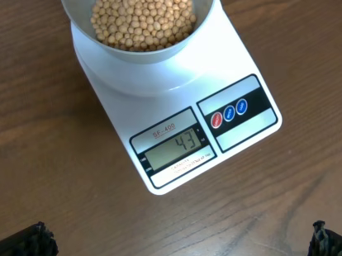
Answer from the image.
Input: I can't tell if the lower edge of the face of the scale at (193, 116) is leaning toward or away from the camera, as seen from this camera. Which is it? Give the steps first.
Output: Normal (right, down, forward): x=0.09, y=-0.10, z=-0.99
Result: toward
